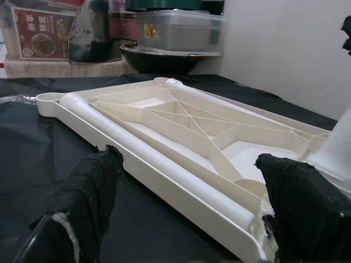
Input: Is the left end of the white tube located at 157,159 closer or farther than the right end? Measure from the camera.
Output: Farther
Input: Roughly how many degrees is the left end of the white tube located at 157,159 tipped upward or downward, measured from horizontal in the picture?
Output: Upward by 34°
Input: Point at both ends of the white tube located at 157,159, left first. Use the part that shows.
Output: 63,96 and 252,222
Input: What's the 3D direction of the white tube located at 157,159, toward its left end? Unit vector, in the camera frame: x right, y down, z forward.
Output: x=-0.73, y=-0.38, z=0.57
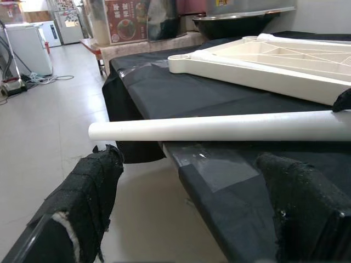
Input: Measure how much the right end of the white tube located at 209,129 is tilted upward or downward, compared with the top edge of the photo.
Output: Upward by 2°
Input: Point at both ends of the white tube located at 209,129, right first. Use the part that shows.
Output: 350,124 and 89,132
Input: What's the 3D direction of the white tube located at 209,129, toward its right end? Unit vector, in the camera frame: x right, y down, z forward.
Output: x=0.97, y=-0.03, z=-0.24
